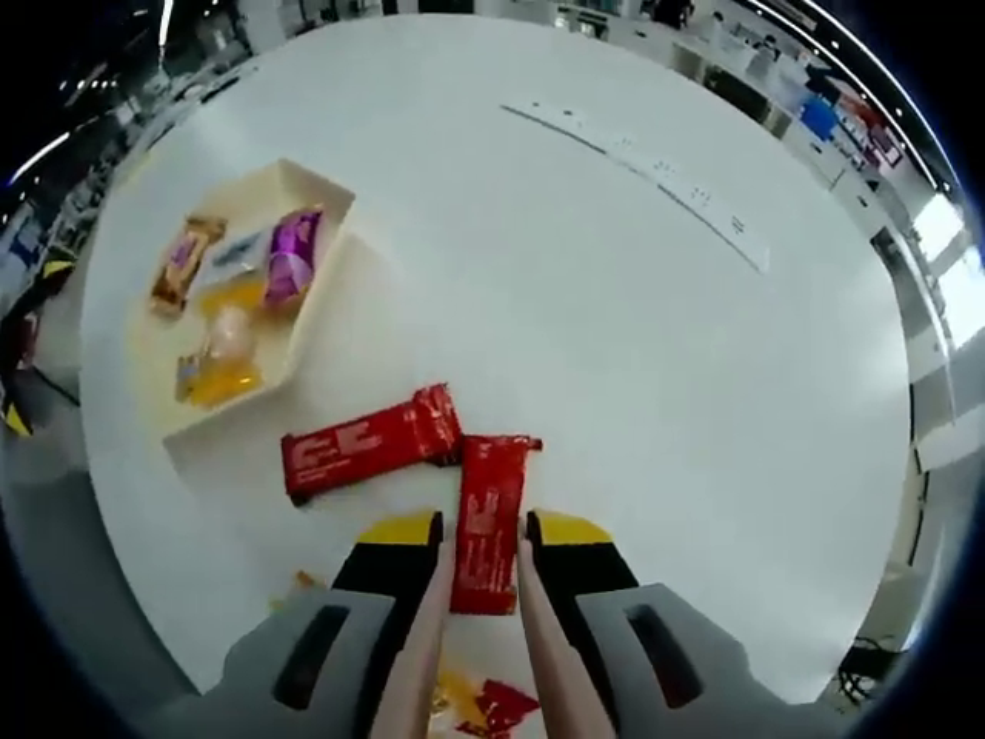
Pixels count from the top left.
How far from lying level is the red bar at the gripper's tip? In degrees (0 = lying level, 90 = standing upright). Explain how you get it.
Ends: lower (481, 616); upper (493, 432)
Axis, upper to lower (right, down, forward): x=-0.06, y=0.96, z=-0.27
Up: x=0.04, y=-0.33, z=-0.94
Result: 4 degrees

